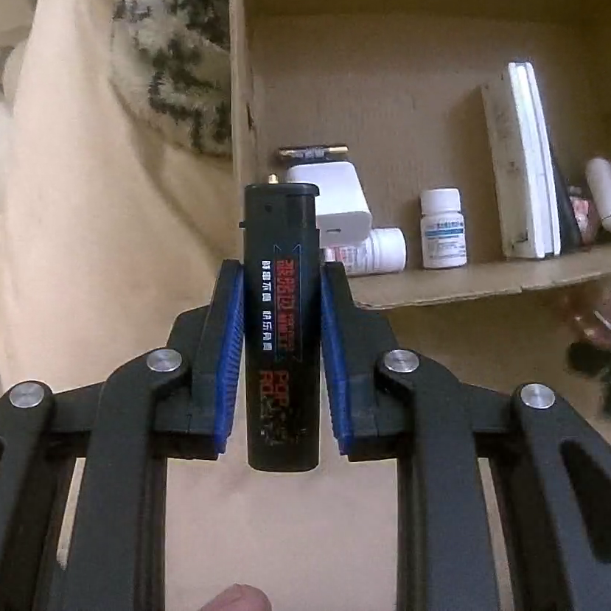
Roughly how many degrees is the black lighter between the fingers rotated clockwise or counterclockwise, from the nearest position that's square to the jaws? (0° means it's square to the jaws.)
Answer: 1° CCW.
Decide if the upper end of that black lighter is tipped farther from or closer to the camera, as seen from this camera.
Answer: Closer.
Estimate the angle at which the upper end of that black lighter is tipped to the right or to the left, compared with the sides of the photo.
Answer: 1° left.
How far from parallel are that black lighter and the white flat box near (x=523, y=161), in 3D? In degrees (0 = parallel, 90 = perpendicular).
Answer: 4°.
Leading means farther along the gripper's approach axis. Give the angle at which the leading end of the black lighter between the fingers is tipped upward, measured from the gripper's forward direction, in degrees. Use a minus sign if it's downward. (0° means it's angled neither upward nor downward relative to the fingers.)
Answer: 63
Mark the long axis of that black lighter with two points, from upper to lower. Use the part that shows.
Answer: (x=280, y=182) and (x=285, y=472)
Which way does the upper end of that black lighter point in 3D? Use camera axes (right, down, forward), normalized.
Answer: [-0.02, -0.99, -0.13]
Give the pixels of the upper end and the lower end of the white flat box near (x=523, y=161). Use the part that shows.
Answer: (x=506, y=62) and (x=531, y=260)
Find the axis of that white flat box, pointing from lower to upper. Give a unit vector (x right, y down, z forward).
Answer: [-0.07, -0.98, -0.18]
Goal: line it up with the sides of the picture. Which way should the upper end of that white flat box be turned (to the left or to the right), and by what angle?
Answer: Turn it 7° right.
